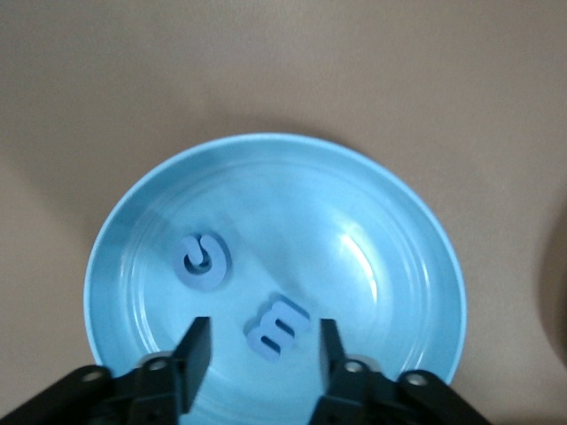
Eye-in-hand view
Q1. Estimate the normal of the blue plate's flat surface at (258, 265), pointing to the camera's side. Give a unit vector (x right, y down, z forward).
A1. (-0.05, 0.22, -0.97)

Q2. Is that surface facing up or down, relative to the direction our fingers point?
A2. Down

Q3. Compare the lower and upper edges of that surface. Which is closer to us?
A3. Upper

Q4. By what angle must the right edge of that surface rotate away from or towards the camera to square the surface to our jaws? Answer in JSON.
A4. {"turn": "away", "degrees": 3}

